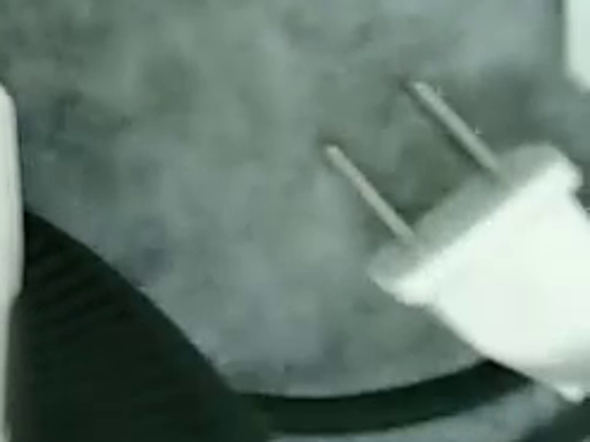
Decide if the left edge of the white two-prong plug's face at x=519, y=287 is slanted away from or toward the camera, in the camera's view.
toward
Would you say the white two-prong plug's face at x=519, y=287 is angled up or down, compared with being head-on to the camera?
down
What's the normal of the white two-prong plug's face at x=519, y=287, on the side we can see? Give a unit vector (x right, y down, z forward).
[0.43, 0.28, -0.86]
